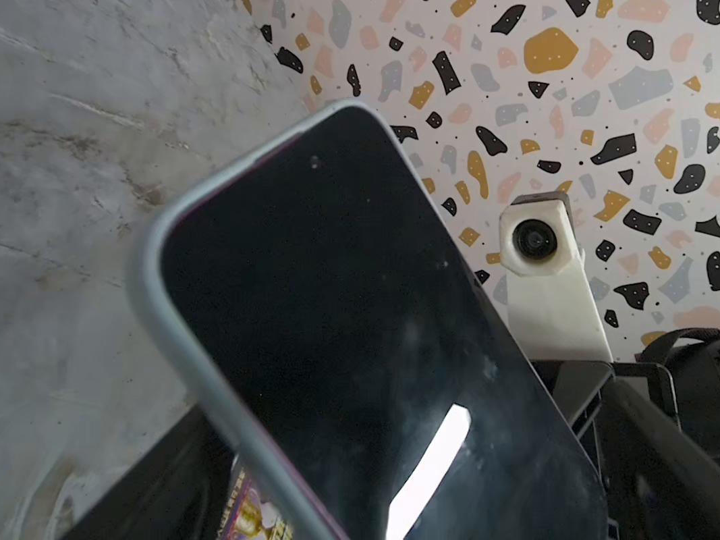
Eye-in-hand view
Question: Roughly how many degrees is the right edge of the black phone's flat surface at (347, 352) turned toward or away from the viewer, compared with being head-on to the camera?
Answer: away by 37 degrees

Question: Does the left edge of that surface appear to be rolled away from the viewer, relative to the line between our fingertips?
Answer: no

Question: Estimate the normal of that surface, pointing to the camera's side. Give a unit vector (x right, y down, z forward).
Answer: (0.63, -0.19, -0.76)

